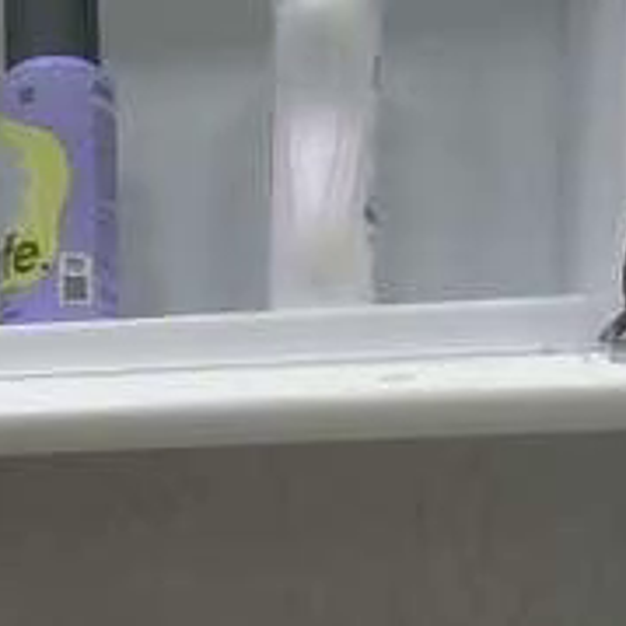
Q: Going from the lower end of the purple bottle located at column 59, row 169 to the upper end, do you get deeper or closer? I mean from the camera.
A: deeper
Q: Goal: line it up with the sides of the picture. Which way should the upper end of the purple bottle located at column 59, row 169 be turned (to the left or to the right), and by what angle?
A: turn it to the right by 2°
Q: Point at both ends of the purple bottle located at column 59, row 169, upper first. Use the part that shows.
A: column 53, row 1 and column 64, row 322
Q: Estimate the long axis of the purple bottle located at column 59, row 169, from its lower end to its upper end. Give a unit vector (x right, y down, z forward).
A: (-0.06, -0.95, 0.31)
